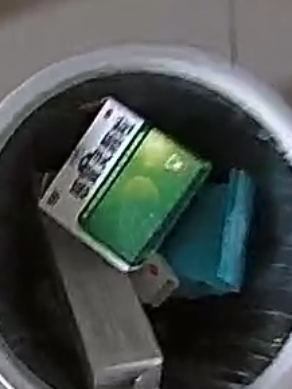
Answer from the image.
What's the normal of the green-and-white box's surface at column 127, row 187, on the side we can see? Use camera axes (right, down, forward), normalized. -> x=-0.13, y=0.03, z=-0.99
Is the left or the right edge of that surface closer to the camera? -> right
